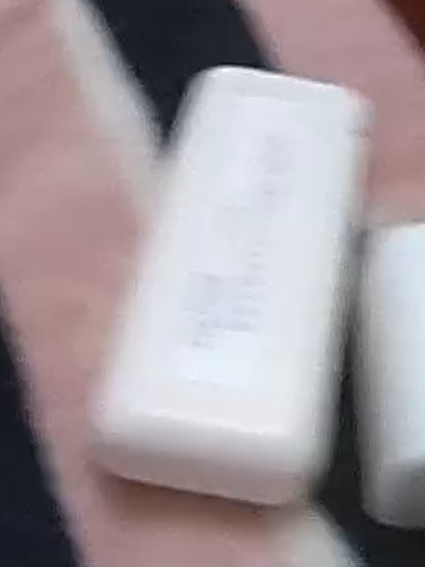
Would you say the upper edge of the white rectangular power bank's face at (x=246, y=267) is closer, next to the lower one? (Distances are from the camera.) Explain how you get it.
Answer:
Normal (right, down, forward): x=-0.02, y=-0.59, z=-0.81
Result: No
